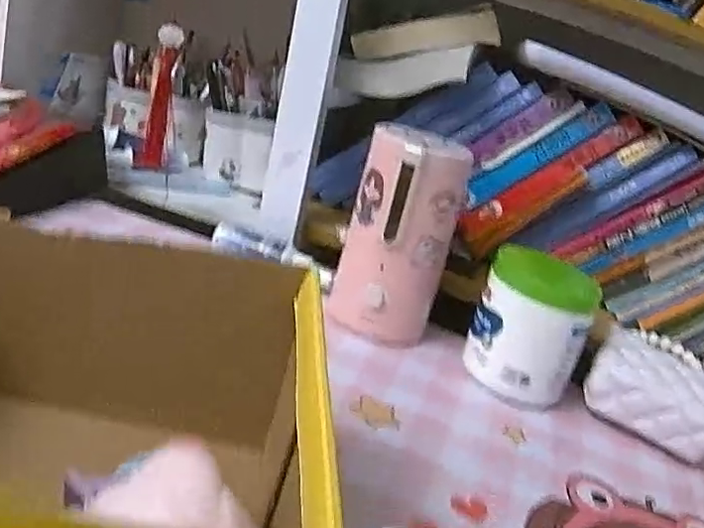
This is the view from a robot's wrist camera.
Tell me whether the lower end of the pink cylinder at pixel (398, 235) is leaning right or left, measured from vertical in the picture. left
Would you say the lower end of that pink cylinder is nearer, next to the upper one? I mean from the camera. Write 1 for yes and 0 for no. 0
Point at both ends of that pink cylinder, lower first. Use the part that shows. (369, 338) and (423, 131)
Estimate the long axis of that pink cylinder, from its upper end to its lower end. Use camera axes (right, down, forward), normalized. x=-0.24, y=0.92, z=0.31
